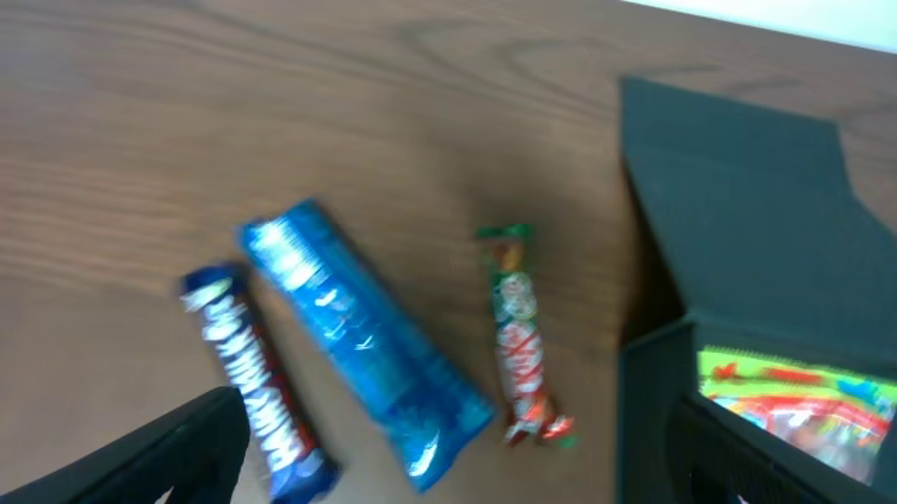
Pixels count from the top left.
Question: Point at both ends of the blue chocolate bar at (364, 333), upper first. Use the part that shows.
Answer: (271, 208) and (459, 459)

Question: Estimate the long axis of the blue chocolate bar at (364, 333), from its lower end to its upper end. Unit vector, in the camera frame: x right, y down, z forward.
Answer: x=-0.62, y=-0.77, z=0.16

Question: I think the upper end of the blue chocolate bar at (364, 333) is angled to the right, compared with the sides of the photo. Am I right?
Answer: no

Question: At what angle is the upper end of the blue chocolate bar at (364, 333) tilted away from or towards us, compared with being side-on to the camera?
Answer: 9 deg away from us

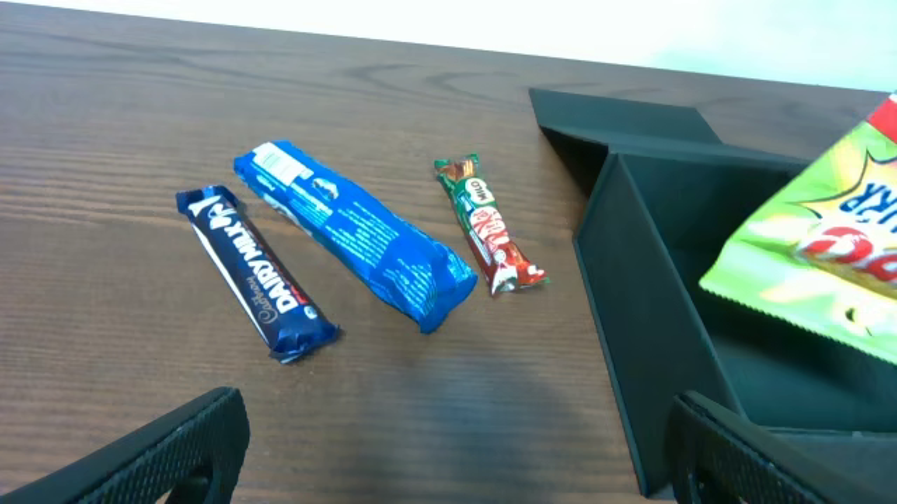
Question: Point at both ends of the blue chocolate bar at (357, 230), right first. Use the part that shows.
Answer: (457, 308) and (247, 144)

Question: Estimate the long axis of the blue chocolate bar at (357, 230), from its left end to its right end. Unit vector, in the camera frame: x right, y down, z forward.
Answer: x=0.77, y=0.57, z=-0.30

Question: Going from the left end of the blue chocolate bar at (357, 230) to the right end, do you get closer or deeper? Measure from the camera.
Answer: closer

